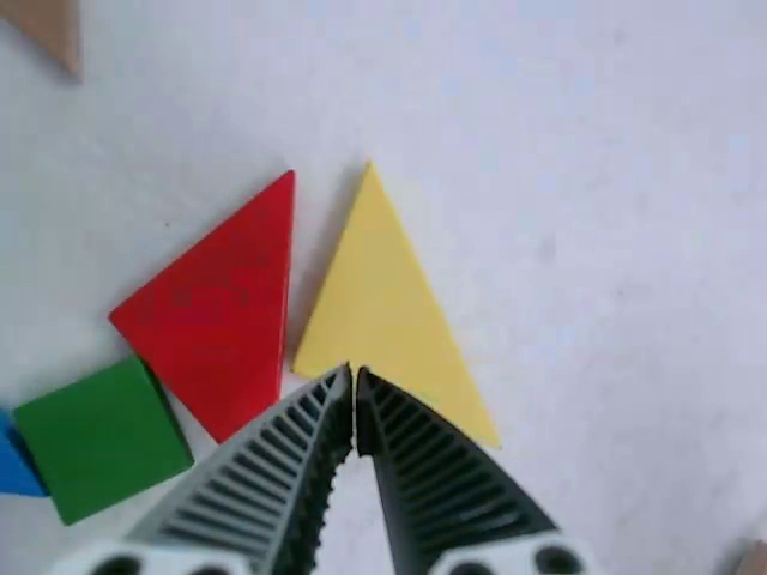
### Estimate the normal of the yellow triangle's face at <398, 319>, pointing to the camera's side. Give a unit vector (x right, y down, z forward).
(0.16, 0.01, -0.99)

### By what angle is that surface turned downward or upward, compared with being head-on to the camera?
Downward by 4 deg

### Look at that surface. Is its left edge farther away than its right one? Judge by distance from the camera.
No

